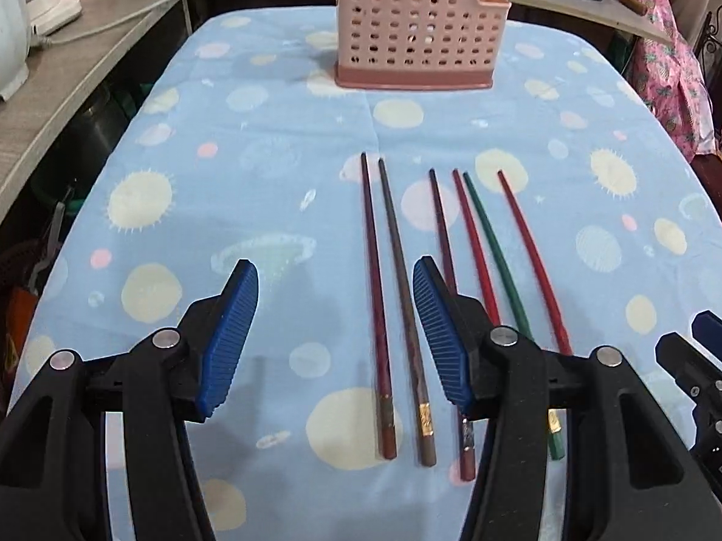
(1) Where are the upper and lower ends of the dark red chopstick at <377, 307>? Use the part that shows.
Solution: <362, 152> and <388, 459>
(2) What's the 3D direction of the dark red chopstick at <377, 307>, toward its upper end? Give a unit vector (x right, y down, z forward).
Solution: [-0.06, -0.89, 0.46]
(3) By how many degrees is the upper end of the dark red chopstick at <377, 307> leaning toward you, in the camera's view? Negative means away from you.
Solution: -26
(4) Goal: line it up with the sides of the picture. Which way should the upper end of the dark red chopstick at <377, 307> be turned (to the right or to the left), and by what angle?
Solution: Turn it 5° to the right.
